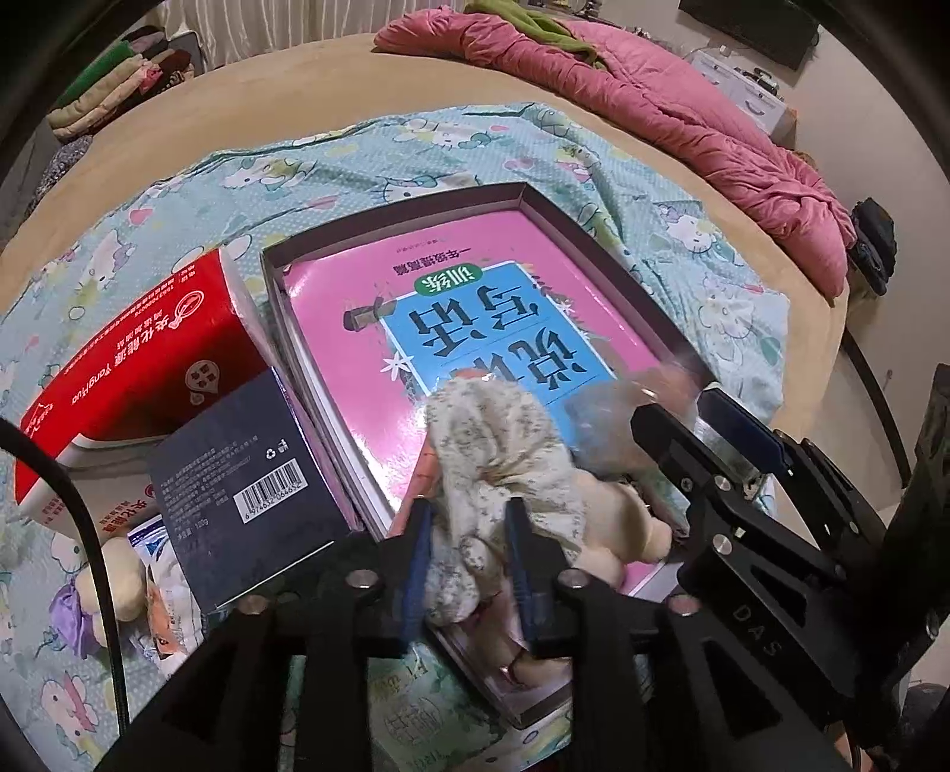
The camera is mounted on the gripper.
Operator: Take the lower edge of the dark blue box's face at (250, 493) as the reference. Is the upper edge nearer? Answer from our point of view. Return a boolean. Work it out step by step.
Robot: Normal (right, down, forward): (0.13, -0.40, -0.91)
Result: False
